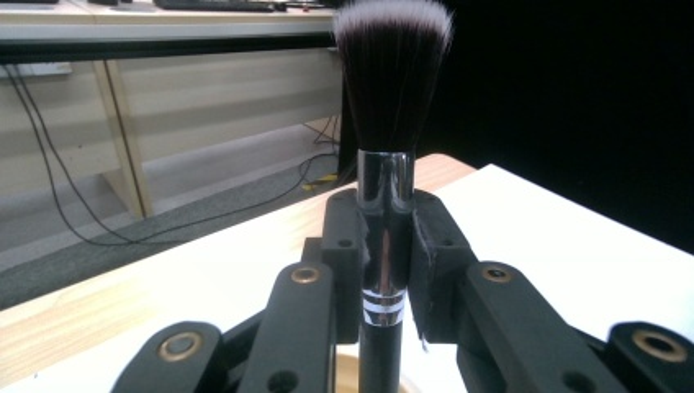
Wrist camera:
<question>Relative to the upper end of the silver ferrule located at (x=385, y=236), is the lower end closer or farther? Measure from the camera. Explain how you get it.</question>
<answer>Ends: lower (x=385, y=325); upper (x=384, y=151)
Axis, upper to lower (right, down, forward): (0.03, 0.98, 0.17)
Result: Farther.</answer>
